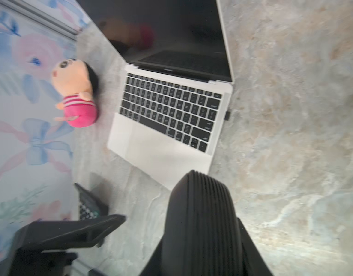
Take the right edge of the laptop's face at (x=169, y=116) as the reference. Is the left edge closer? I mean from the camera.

No.

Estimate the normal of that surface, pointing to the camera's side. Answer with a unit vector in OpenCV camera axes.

x=-0.63, y=-0.04, z=-0.77

